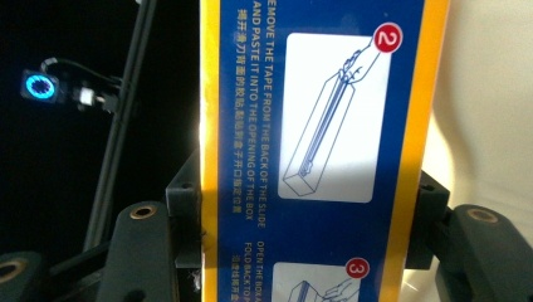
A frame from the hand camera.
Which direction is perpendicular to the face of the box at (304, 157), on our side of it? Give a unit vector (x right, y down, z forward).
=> (-0.03, 0.25, -0.97)
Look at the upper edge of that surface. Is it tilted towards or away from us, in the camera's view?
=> towards
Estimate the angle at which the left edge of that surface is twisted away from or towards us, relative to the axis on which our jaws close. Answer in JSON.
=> {"direction": "away", "degrees": 2}
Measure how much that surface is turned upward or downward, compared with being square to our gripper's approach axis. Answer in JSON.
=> {"direction": "up", "degrees": 4}
